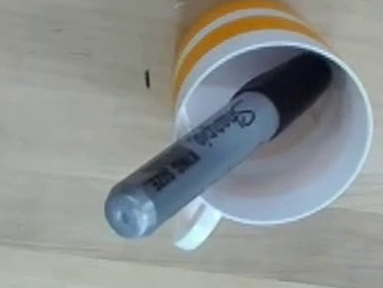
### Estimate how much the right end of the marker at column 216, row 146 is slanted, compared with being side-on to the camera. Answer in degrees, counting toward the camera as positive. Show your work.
Ends: right column 327, row 60; left column 112, row 228
Axis, left to right (right, down, forward): [0.52, -0.39, 0.76]
Result: -51

